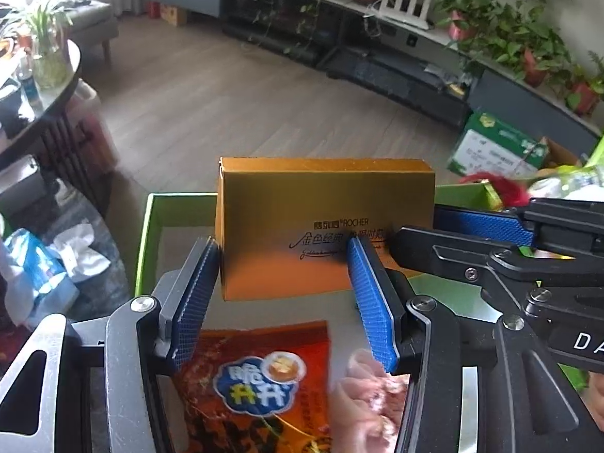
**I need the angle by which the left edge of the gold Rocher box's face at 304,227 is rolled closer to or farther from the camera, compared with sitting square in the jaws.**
15 degrees closer

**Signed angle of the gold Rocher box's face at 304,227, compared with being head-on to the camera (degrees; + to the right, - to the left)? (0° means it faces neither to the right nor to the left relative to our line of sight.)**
20

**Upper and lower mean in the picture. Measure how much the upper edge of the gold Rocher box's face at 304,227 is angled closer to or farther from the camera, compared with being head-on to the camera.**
17 degrees closer

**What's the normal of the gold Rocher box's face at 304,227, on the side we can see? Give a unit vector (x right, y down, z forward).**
[0.31, 0.28, -0.91]

